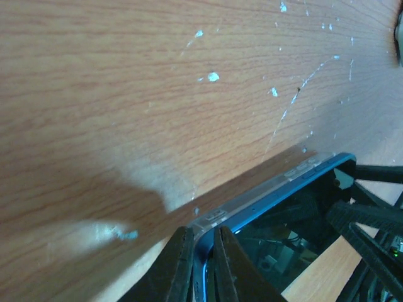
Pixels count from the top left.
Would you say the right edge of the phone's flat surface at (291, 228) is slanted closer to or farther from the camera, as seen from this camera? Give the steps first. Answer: Normal (right, down, forward): x=0.57, y=0.15, z=-0.81
Result: Farther.
